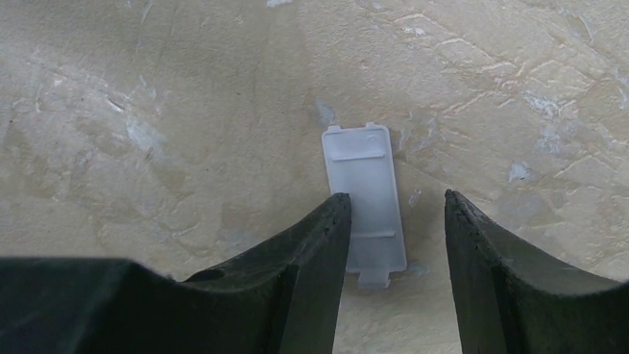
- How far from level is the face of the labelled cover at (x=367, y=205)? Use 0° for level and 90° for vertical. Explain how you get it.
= Normal (right, down, forward): [-0.10, 0.32, -0.94]
Up: [-0.07, 0.32, -0.94]
Result: 2°.
